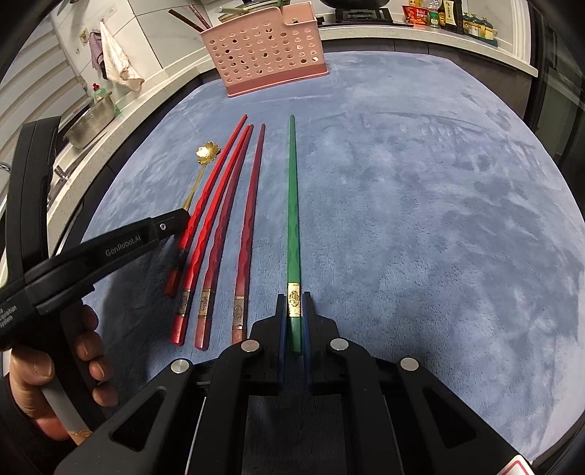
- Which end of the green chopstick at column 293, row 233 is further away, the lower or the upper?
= upper
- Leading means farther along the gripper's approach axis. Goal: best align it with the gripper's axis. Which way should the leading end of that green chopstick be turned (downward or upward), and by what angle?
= turn it 44 deg down
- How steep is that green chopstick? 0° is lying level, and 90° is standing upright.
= 1 deg
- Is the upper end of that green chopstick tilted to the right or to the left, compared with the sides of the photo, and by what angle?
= 1 deg left
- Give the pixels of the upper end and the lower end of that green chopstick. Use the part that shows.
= column 292, row 115 and column 294, row 352
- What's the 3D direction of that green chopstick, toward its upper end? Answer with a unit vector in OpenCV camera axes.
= (-0.01, -0.83, 0.55)
